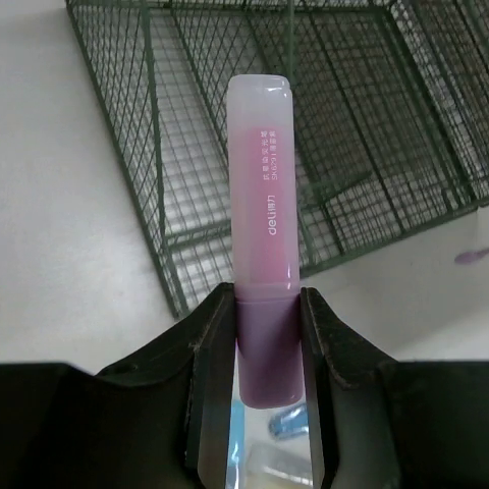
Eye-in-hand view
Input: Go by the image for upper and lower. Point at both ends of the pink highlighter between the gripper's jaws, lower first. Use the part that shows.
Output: [272, 407] and [260, 74]
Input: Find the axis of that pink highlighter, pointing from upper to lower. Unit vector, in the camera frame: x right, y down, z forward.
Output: (0.03, 1.00, -0.04)
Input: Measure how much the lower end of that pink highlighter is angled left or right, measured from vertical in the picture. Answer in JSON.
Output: {"direction": "right", "degrees": 2}
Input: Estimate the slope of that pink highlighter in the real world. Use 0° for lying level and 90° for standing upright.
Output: 12 degrees
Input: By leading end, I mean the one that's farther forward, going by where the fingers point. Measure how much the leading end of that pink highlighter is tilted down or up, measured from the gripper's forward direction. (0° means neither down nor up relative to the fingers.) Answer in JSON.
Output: {"direction": "up", "degrees": 38}
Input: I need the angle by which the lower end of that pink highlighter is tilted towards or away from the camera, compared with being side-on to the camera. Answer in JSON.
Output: {"direction": "towards", "degrees": 3}
